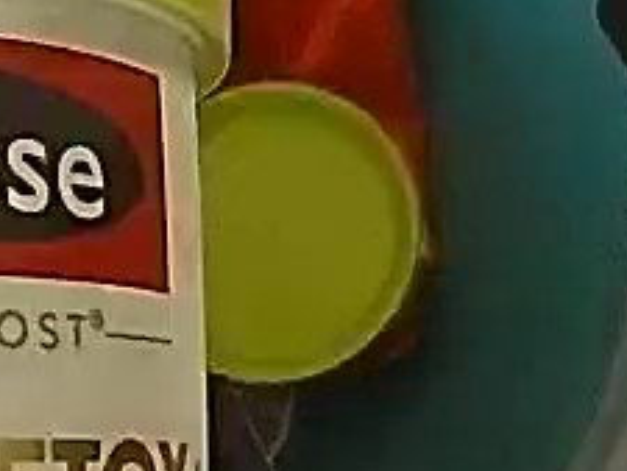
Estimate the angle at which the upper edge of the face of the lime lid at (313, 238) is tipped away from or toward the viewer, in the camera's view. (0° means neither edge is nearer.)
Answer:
0°
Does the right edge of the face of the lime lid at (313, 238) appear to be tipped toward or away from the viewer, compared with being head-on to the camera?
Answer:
Away from the viewer
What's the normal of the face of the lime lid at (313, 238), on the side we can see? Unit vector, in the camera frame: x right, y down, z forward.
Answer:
(0.26, 0.01, -0.97)
